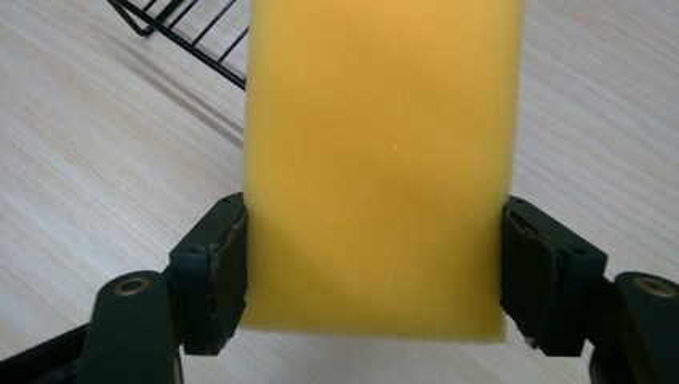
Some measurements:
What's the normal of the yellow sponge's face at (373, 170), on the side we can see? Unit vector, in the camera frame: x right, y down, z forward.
x=-0.05, y=0.06, z=-1.00
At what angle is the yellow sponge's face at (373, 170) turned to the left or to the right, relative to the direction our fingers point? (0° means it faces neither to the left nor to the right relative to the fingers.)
3° left
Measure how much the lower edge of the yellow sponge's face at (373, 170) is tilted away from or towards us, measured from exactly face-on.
0°
